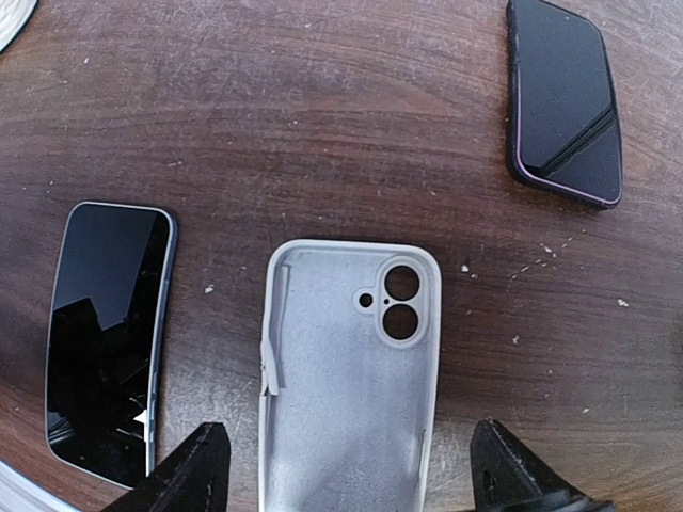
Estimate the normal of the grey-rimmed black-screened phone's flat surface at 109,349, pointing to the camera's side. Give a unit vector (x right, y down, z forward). [0.02, -0.16, -0.99]
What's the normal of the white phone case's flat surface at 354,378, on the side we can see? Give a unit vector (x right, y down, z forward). [0.02, -0.14, -0.99]
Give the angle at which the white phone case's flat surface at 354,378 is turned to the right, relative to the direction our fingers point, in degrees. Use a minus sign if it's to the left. 3
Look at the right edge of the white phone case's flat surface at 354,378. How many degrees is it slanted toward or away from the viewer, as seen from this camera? 3 degrees away
